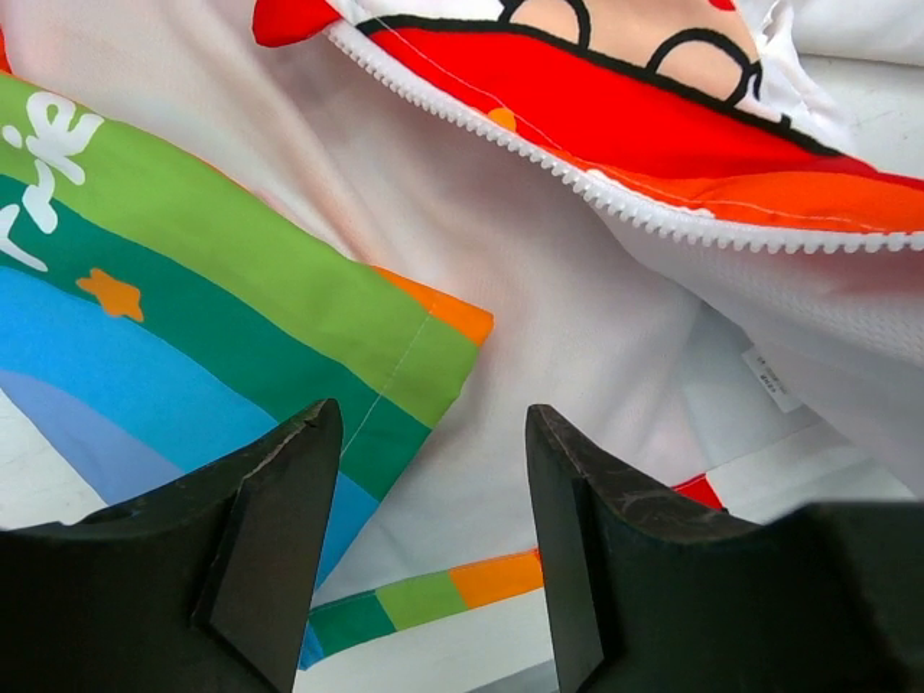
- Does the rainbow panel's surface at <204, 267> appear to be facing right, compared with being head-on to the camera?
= Nope
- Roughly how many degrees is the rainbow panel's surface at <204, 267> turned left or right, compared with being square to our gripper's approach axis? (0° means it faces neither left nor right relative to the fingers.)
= Left by 10°
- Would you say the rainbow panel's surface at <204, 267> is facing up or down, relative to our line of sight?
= Down
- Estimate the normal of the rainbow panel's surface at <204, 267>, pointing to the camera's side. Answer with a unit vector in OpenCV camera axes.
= x=-0.14, y=0.37, z=-0.92
